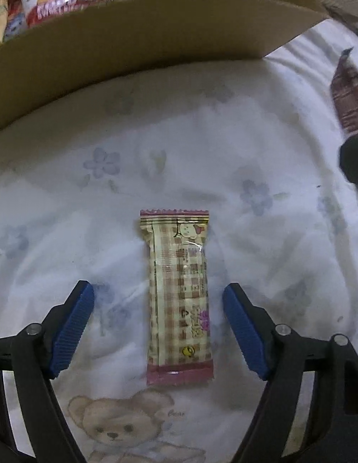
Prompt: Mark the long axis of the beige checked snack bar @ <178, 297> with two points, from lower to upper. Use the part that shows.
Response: <178, 384> and <175, 208>

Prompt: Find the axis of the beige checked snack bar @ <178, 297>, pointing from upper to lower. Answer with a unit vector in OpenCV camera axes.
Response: [0.04, 0.99, -0.14]

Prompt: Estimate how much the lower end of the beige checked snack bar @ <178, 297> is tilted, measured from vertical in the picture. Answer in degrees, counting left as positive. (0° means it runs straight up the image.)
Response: -1

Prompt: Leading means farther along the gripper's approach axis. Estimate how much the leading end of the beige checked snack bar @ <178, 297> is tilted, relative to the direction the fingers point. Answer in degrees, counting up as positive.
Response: 65

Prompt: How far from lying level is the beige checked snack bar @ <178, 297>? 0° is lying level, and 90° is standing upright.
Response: 1°

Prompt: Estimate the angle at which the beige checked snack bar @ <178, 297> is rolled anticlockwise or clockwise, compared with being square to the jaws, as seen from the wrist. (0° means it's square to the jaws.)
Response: 2° anticlockwise

